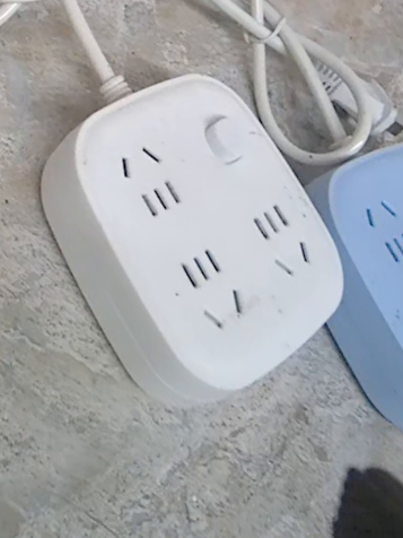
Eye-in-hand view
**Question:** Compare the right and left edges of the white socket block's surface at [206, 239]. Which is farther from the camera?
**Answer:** Right.

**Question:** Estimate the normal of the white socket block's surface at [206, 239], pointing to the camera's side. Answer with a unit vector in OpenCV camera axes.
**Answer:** [0.60, -0.33, -0.73]

